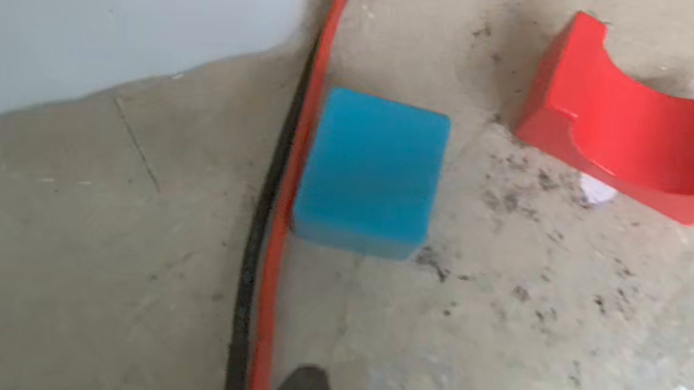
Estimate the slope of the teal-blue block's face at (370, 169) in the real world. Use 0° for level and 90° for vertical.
1 deg
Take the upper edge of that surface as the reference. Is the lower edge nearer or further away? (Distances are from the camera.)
Nearer
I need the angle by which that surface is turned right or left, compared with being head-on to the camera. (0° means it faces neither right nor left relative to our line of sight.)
Right by 5 deg
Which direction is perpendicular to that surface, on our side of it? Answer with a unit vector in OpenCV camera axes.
(0.05, -0.18, -0.98)
